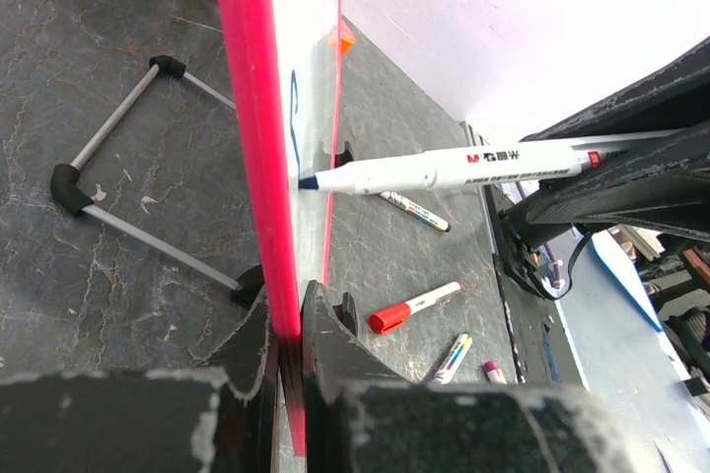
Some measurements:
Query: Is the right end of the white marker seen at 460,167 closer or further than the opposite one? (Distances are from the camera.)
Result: further
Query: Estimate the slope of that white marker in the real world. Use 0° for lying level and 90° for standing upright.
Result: 35 deg
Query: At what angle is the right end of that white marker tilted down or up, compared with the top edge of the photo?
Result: up by 6 deg
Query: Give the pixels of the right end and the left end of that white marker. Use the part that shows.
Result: 675,143 and 299,185
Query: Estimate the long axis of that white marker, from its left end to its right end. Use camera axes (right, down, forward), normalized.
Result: (0.96, -0.13, 0.26)
